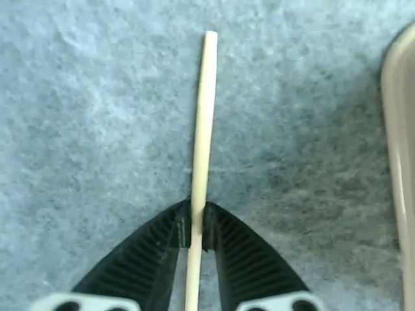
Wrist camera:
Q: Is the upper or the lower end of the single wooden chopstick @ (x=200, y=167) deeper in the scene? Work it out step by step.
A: Ends: upper (x=210, y=31); lower (x=190, y=310)
Axis, lower to upper (right, down, forward): x=0.08, y=-0.95, z=-0.30
Result: lower
